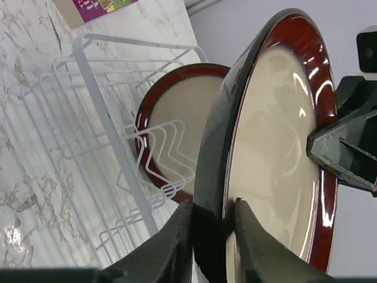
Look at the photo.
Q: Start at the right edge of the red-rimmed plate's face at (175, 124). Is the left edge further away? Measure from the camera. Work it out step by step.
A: Normal (right, down, forward): [-0.19, 0.14, -0.97]
Result: yes
